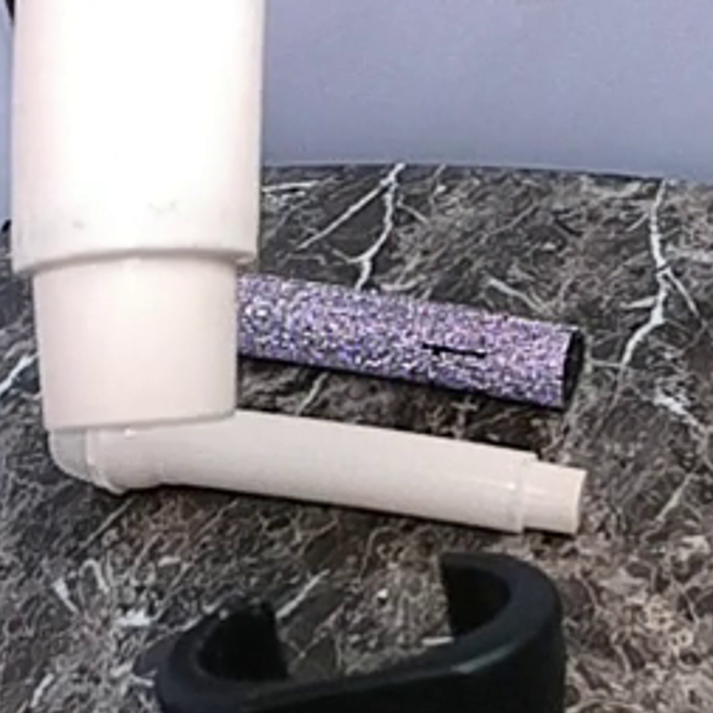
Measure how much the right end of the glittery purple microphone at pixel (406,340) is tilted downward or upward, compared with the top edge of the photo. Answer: 10° down
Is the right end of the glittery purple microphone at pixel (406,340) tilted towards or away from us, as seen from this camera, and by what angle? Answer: 26° towards
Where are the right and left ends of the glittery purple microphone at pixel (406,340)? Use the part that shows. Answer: (578,372) and (234,314)
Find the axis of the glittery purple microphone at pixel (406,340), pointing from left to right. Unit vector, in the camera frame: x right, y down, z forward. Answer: [0.87, 0.16, -0.47]
